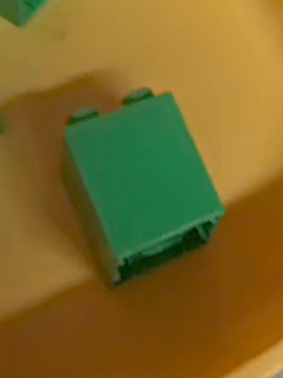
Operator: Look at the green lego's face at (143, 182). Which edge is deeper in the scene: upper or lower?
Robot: the upper edge
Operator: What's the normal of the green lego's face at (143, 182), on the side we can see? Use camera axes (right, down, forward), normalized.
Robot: (0.09, -0.32, -0.94)
